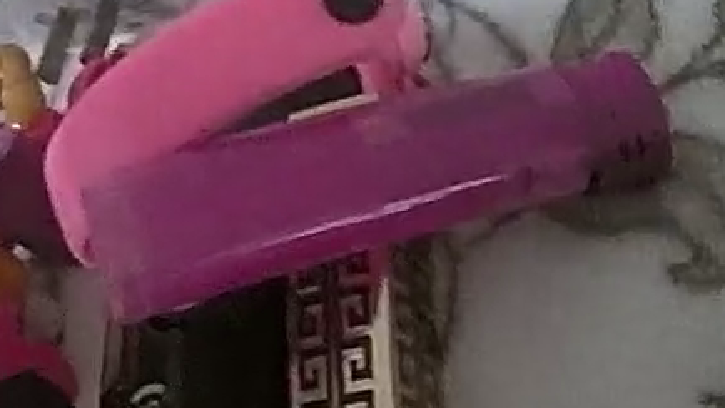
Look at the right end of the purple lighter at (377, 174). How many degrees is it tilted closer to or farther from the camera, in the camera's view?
17° farther

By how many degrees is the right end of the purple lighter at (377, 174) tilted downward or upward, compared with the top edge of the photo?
16° up

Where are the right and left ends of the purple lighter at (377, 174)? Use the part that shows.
(665, 102) and (96, 265)

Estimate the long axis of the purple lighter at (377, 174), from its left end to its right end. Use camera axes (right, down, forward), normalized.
(0.93, -0.26, 0.25)

